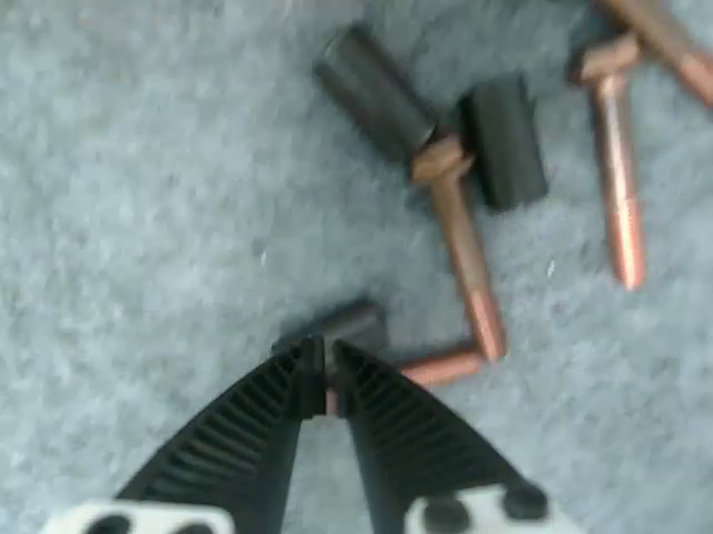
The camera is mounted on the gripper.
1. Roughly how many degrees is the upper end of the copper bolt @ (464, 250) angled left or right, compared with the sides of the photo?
Left by 17 deg.
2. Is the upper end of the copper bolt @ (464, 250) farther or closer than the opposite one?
Closer.
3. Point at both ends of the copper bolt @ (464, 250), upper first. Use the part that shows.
(431, 142) and (498, 359)
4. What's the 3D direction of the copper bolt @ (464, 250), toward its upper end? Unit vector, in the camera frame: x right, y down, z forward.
[-0.35, -0.85, -0.39]
